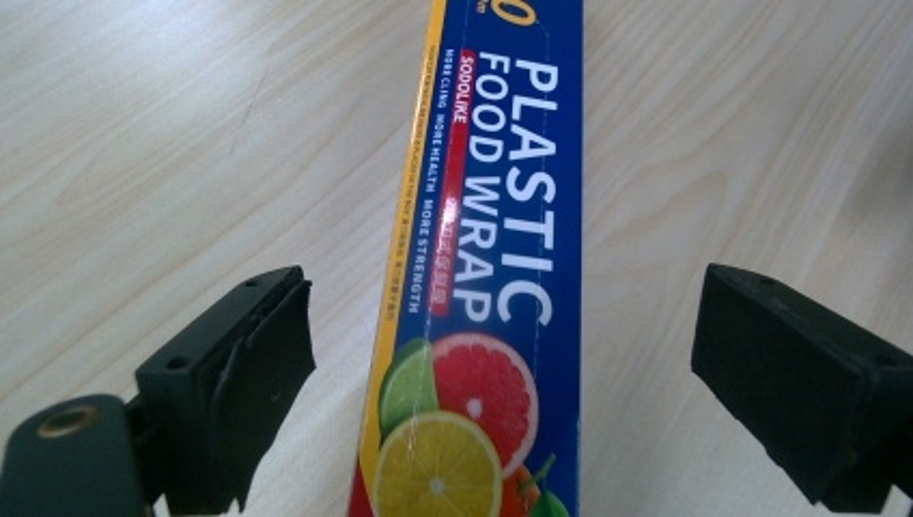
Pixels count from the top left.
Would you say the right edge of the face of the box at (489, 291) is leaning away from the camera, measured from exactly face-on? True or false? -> True.
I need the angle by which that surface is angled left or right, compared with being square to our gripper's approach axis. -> Right by 7 degrees.
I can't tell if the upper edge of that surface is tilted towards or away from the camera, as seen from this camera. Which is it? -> Away.
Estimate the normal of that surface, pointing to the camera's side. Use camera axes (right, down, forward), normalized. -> [0.10, -0.37, -0.92]
